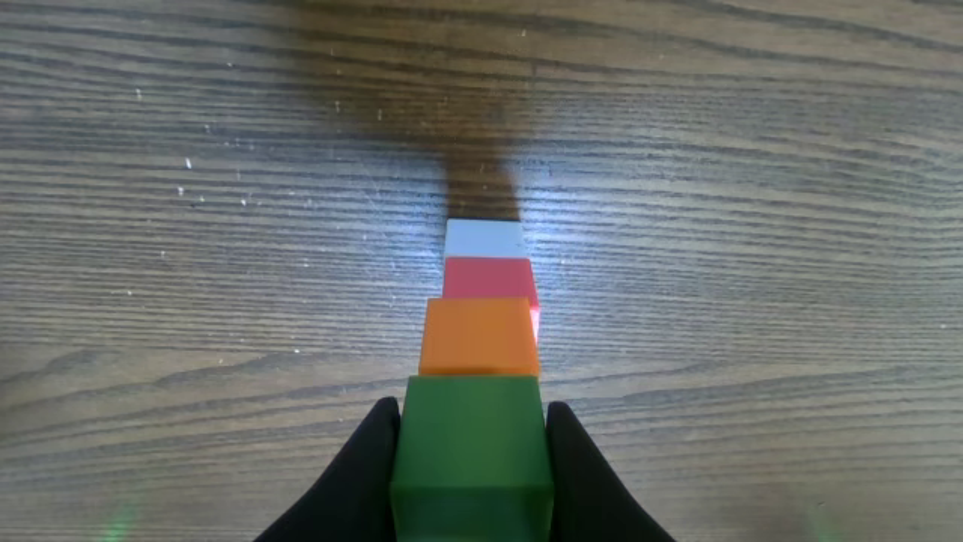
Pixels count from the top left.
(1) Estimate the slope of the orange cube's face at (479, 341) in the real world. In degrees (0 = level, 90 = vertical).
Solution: 85 degrees
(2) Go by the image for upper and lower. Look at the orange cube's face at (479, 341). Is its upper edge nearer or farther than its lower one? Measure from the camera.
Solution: farther
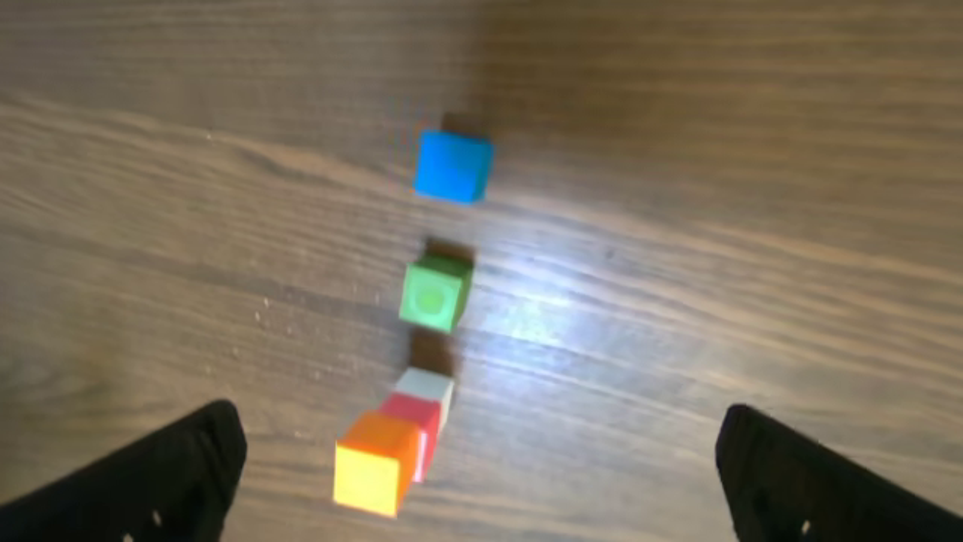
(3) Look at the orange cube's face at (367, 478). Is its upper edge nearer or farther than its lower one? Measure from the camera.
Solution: nearer
